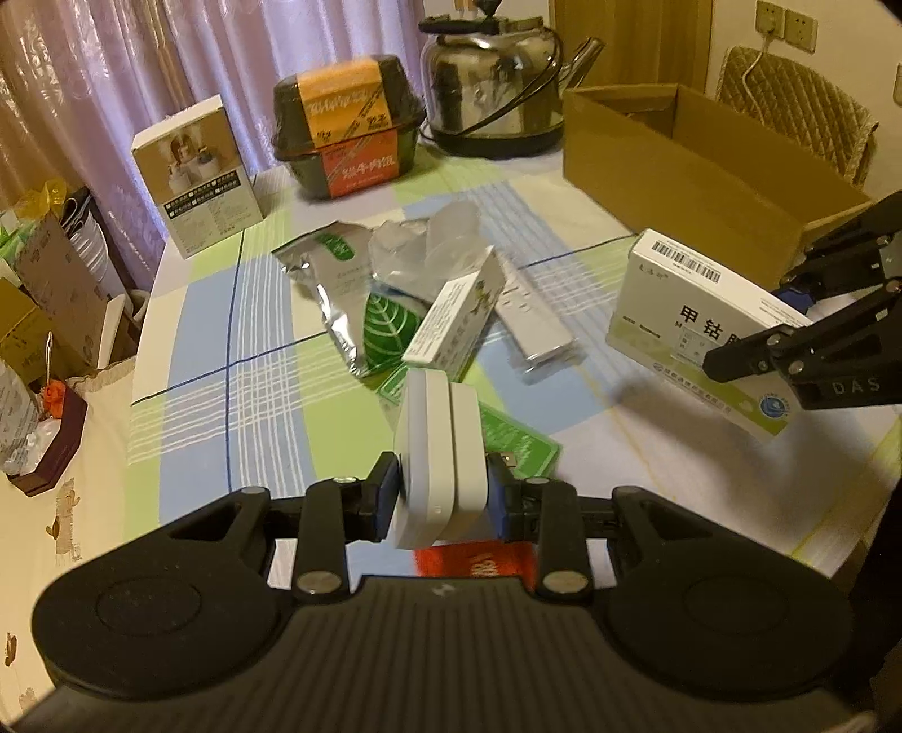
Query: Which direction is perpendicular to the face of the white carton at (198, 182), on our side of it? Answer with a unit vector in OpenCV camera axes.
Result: [0.50, 0.66, -0.56]
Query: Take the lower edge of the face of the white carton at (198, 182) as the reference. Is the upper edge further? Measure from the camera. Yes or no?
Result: no
